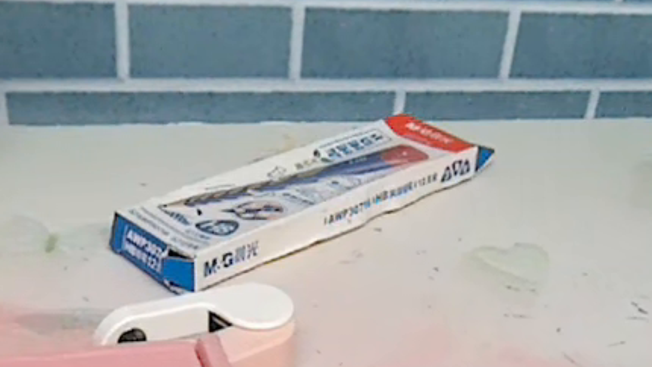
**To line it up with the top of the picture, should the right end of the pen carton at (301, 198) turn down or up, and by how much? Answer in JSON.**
{"turn": "down", "degrees": 21}

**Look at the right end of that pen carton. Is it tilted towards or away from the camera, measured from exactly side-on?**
away

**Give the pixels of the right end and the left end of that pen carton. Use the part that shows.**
(486, 127) and (119, 268)

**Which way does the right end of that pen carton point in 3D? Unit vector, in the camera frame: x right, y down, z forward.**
[0.70, -0.24, 0.68]

